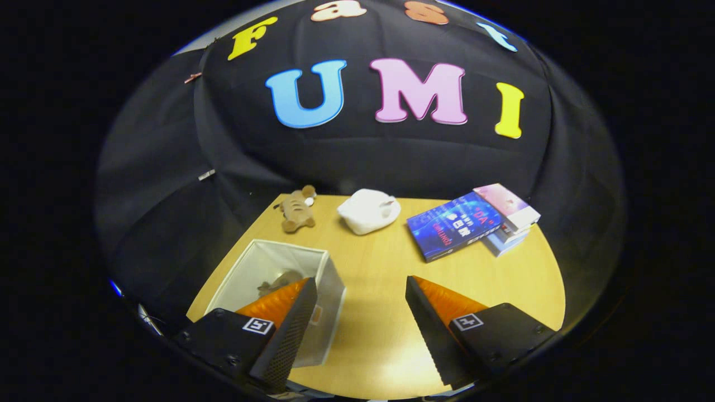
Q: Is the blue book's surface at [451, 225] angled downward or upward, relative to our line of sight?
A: Up
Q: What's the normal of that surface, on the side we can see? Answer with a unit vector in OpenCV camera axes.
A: [-0.36, -0.75, -0.56]
